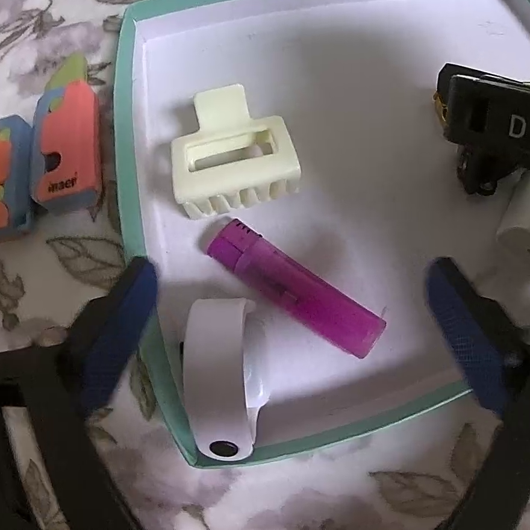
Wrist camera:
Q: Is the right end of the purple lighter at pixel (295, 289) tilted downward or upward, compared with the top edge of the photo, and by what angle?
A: 35° down.
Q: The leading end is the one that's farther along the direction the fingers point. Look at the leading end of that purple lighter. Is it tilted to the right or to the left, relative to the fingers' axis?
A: Left.
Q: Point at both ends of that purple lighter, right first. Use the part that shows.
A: (375, 343) and (218, 232)
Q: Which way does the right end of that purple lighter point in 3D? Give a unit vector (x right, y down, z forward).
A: (0.79, 0.59, -0.15)
